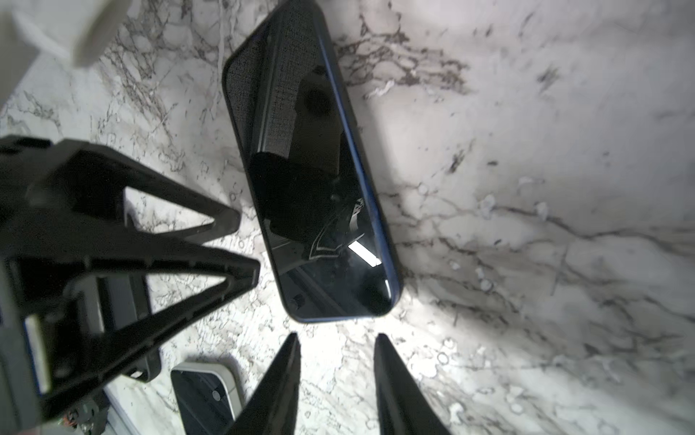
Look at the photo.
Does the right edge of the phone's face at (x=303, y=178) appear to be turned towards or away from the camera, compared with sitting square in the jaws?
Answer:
Towards the camera.
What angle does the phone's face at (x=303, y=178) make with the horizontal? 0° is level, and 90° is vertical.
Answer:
5°.
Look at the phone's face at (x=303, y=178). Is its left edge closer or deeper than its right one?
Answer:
Deeper.
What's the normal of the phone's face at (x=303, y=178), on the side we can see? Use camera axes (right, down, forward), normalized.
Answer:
(-0.46, 0.14, -0.88)
